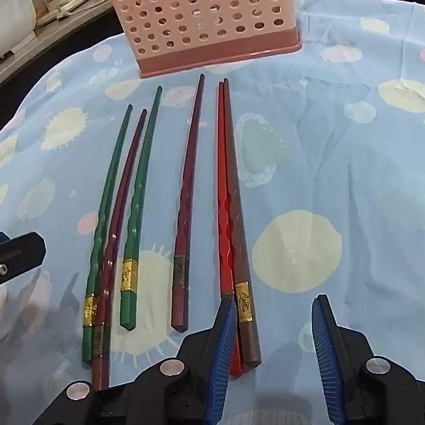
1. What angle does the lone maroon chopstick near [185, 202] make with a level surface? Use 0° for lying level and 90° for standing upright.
0°
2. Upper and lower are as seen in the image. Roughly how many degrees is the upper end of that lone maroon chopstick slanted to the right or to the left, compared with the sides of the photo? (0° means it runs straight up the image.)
Right by 5°
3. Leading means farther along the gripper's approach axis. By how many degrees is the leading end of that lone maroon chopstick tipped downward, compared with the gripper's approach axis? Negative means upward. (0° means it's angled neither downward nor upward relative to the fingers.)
-41
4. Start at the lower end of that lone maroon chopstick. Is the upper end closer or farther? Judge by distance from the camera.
Farther
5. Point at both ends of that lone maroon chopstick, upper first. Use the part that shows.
[202, 74] and [180, 332]
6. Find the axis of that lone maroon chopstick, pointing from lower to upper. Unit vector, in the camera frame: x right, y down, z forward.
(0.01, -0.79, 0.62)
